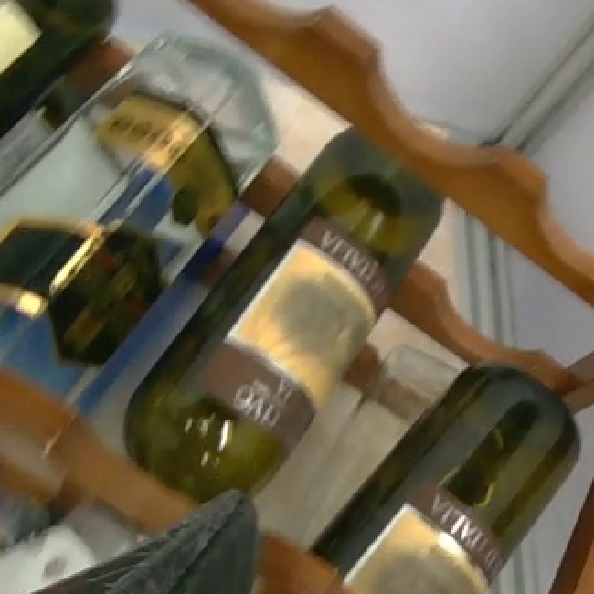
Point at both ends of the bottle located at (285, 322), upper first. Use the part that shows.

(397, 162) and (172, 486)

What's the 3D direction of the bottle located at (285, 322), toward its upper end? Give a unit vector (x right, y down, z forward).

[0.51, -0.74, 0.44]

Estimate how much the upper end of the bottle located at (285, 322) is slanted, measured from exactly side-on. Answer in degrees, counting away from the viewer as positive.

26

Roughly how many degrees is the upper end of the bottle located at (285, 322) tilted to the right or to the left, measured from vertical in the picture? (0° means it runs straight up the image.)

to the right by 35 degrees

